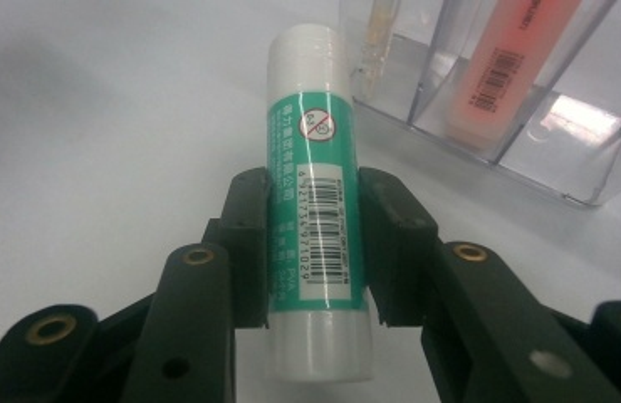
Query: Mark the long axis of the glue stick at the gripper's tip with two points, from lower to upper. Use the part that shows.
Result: column 318, row 381 and column 304, row 25
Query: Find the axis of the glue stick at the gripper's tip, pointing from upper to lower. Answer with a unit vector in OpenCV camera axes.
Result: x=0.03, y=0.95, z=-0.31
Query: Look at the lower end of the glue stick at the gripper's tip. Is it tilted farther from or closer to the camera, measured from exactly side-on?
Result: Closer
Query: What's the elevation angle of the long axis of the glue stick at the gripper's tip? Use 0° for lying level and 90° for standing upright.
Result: 11°
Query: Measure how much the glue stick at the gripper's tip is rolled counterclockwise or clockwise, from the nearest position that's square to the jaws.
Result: 1° CCW
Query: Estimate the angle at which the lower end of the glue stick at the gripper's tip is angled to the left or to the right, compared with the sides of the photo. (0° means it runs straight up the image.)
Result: 2° right
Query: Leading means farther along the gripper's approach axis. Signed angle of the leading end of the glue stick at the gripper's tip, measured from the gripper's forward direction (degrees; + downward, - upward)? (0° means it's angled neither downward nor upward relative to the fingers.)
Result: -54
